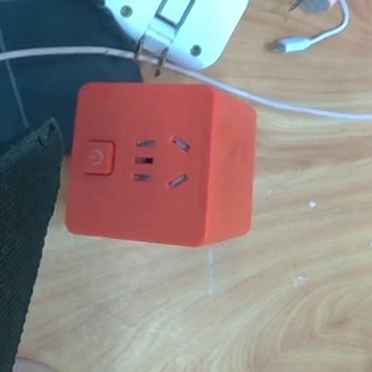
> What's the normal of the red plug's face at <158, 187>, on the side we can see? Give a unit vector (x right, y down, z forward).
[-0.38, 0.03, -0.92]
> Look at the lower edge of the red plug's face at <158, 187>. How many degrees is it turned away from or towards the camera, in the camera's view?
2 degrees away from the camera
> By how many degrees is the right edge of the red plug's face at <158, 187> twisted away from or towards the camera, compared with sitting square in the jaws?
18 degrees towards the camera
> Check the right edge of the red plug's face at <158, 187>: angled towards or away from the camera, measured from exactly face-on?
Towards the camera
